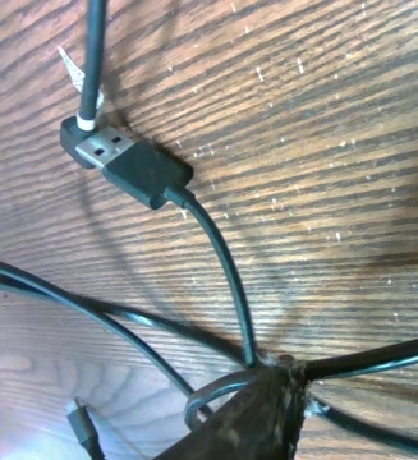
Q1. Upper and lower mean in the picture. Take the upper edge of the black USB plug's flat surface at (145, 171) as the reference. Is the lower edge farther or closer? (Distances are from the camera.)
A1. closer

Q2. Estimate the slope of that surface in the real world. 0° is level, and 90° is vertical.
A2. 55 degrees

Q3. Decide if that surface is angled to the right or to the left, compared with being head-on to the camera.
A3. left

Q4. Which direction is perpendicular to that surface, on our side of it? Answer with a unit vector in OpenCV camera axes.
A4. [-0.27, -0.30, -0.92]

